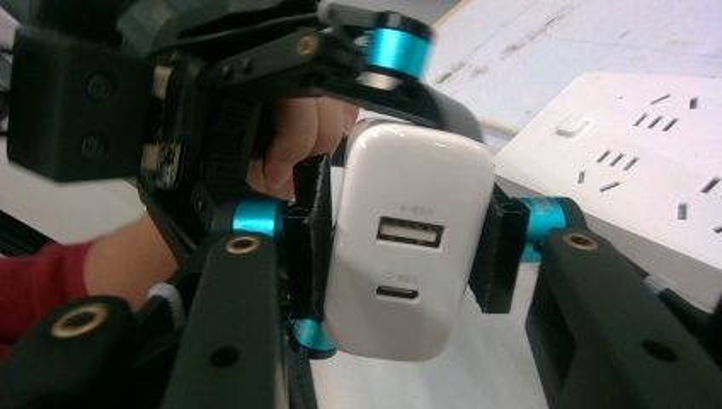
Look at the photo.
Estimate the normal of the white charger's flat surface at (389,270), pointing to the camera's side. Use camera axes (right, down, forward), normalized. x=0.01, y=0.23, z=-0.97
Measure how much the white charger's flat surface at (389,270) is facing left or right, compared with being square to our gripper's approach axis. 0 deg
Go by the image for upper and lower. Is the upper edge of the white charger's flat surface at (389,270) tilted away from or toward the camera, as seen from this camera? toward
